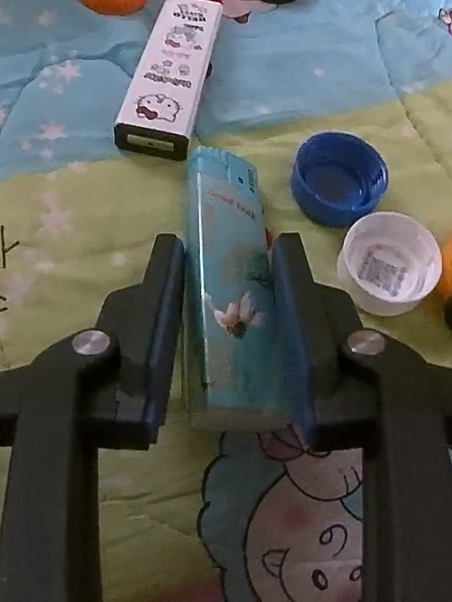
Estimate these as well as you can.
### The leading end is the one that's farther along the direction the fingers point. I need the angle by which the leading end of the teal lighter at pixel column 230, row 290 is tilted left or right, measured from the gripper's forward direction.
left by 3 deg

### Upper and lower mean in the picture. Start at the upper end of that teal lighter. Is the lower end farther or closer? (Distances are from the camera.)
closer

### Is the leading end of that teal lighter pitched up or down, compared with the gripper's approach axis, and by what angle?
up by 27 deg

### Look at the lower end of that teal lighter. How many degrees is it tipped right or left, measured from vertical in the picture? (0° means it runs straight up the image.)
right by 4 deg

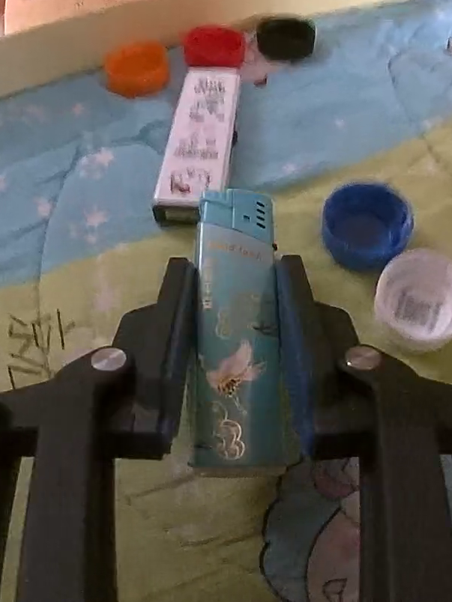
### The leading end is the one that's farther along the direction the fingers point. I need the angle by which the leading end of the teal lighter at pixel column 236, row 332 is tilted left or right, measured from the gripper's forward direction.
right by 1 deg

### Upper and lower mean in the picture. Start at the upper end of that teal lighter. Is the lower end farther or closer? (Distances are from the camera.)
closer

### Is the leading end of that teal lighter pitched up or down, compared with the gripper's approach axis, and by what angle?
up by 36 deg

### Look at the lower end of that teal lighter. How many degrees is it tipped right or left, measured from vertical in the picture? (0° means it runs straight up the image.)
left by 1 deg

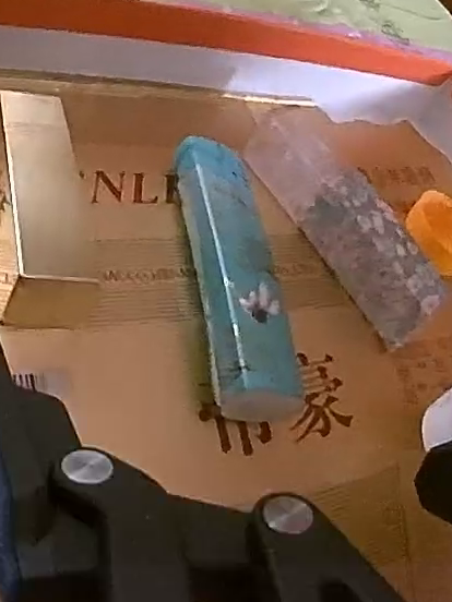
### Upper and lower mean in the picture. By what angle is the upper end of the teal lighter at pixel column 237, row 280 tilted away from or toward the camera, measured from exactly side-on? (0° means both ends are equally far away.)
away by 34 deg

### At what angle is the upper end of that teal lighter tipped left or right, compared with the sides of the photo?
left by 12 deg

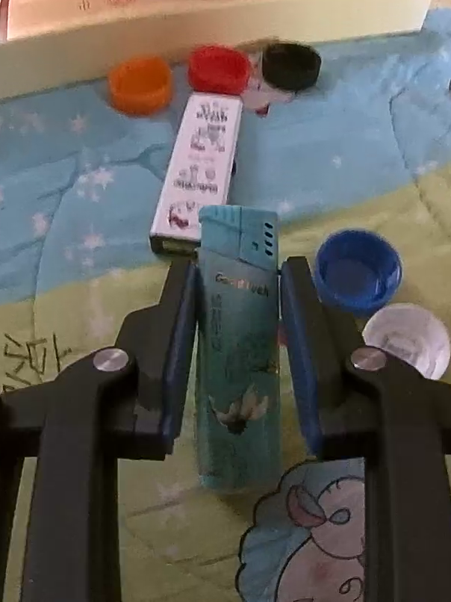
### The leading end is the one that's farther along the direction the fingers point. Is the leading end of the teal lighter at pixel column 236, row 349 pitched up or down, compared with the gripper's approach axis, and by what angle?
up by 50 deg

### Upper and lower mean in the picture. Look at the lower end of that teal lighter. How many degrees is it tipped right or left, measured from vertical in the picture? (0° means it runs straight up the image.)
left by 1 deg

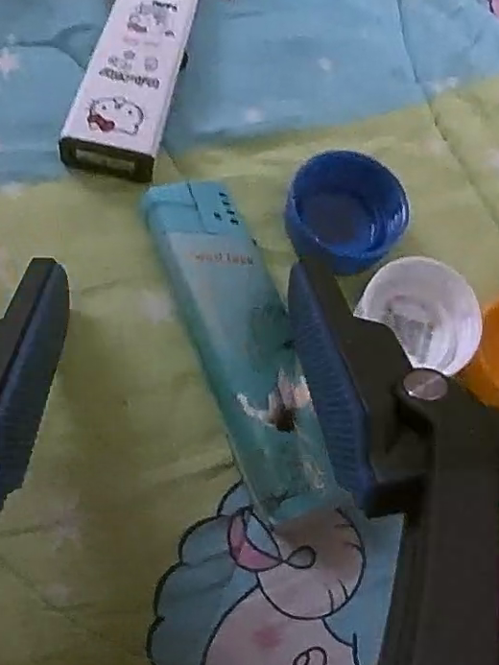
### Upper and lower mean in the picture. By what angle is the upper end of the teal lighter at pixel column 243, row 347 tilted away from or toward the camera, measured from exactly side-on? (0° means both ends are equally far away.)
away by 12 deg

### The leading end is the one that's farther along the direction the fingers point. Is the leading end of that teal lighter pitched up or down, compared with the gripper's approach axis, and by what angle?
up by 39 deg

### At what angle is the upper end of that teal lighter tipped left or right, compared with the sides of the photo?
left by 20 deg

